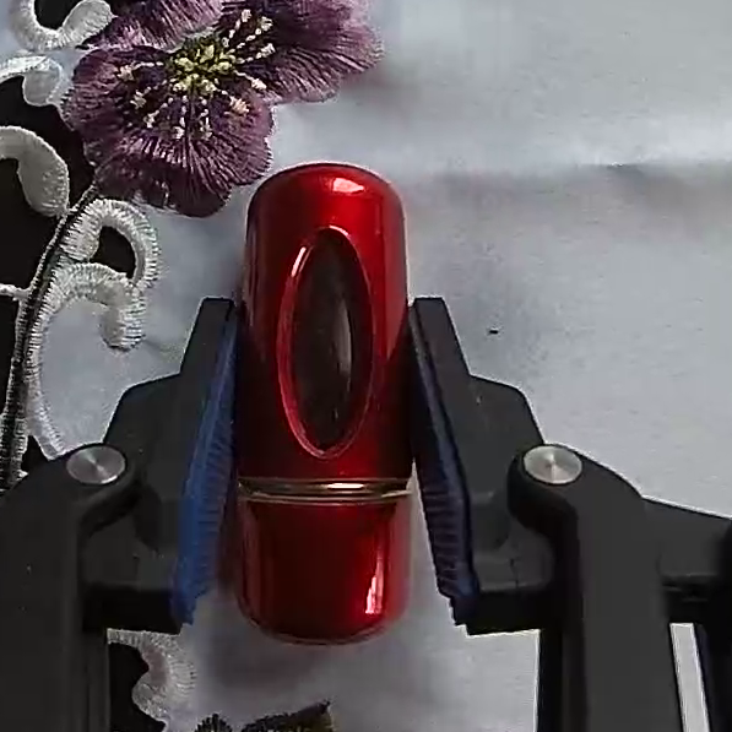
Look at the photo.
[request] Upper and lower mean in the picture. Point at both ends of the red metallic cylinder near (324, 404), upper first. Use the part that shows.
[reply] (323, 164) and (325, 641)
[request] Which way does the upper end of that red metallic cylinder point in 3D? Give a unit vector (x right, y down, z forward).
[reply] x=-0.01, y=-1.00, z=-0.03
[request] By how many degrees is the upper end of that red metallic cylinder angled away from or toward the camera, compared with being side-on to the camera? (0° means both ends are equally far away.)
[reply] 5 deg toward
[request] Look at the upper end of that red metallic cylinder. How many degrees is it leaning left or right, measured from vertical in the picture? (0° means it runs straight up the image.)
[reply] 0 deg
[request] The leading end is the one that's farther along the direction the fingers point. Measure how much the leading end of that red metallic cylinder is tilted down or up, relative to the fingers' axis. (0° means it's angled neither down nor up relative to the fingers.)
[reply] 58 deg up
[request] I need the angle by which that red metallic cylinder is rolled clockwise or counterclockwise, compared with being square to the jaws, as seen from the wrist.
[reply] 0 deg
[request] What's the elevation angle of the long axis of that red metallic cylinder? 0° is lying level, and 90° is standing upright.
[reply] 4 deg
